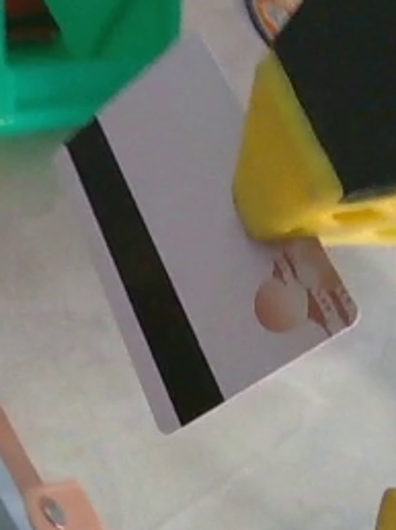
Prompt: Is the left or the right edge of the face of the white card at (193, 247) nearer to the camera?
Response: the right edge

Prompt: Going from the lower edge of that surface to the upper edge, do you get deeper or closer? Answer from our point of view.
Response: deeper

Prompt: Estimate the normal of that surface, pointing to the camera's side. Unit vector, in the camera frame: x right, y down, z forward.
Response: (-0.54, -0.18, -0.82)

